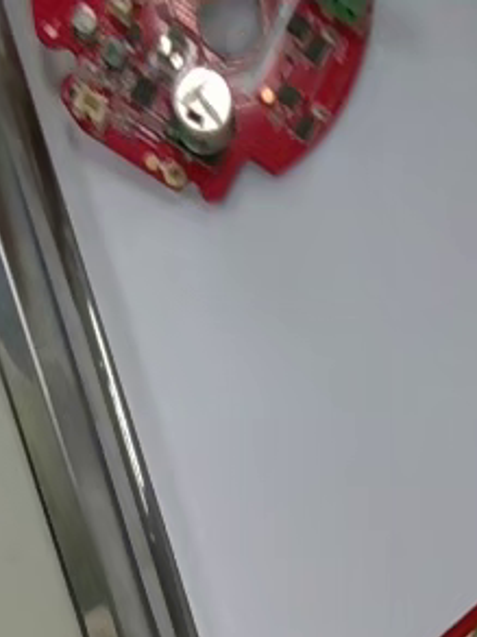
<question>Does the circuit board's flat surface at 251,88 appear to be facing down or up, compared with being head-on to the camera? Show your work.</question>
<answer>Normal (right, down, forward): [0.08, -0.10, -0.99]
Result: up</answer>
